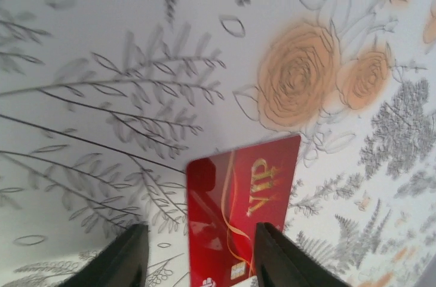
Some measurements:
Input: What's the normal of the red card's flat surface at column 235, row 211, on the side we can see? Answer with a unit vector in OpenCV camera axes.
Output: (0.47, 0.42, -0.78)
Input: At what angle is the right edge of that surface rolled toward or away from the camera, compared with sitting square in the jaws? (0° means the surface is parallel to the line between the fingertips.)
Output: 26 deg away
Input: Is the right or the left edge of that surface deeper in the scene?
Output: right
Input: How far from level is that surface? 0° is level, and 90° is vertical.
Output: 0 deg
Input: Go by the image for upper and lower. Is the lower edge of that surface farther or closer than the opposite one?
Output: farther
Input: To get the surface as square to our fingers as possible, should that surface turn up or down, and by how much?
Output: turn it 3 deg up
